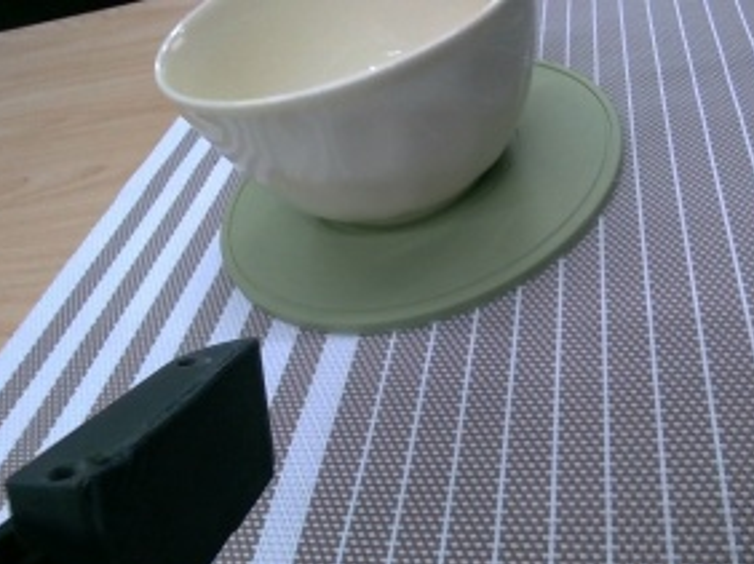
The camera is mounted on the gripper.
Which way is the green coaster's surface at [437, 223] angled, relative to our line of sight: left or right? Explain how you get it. Normal (right, down, forward): (-0.37, -0.66, -0.66)
Result: left
